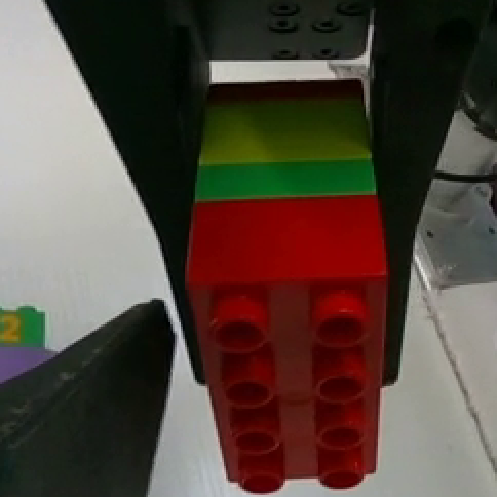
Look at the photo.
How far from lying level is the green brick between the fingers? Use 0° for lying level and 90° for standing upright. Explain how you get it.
Ends: right [374, 176]; left [195, 183]
Axis, left to right (right, down, forward): x=0.99, y=-0.04, z=-0.10
Up: x=0.34, y=-0.52, z=-0.78
Result: 26°

